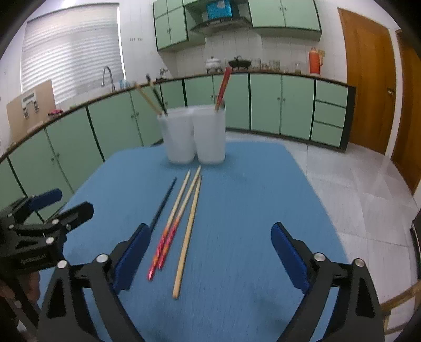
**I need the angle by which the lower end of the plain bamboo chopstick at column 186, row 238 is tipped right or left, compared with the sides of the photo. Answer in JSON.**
{"direction": "left", "degrees": 12}

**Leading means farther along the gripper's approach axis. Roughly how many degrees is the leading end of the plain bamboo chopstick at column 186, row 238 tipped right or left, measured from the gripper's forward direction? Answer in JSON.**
{"direction": "right", "degrees": 5}

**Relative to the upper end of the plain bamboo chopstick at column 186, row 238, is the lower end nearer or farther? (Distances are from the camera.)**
Nearer

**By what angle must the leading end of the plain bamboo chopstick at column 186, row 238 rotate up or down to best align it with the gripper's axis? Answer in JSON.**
{"turn": "down", "degrees": 20}

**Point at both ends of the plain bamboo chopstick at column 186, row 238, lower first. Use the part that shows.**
column 174, row 299 and column 200, row 177

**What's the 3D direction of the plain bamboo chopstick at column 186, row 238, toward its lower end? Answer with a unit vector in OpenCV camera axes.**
[-0.08, 0.53, -0.85]

